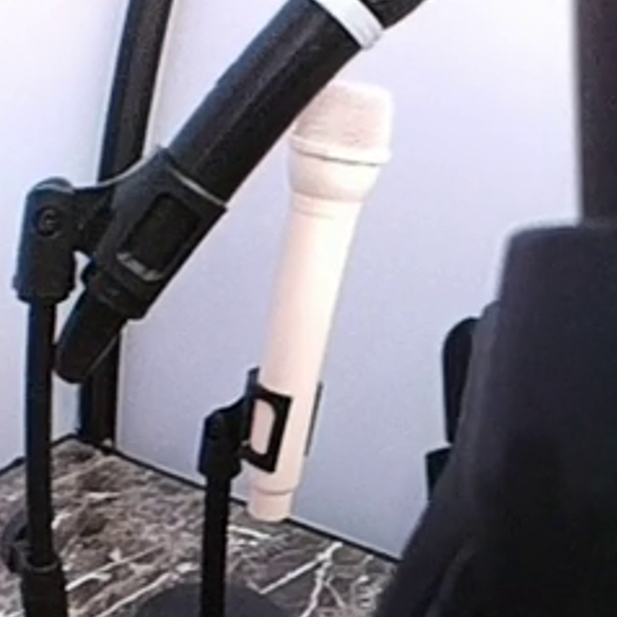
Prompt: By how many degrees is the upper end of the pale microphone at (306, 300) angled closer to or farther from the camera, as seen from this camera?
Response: closer to the camera by 18 degrees

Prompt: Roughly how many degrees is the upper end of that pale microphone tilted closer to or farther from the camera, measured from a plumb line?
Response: closer to the camera by 1 degree

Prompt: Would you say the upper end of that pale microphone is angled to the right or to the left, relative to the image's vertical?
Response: to the right

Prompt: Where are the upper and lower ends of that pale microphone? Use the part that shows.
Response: (357, 82) and (272, 521)

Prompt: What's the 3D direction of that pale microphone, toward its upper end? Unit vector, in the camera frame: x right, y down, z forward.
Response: [0.16, -0.94, -0.30]

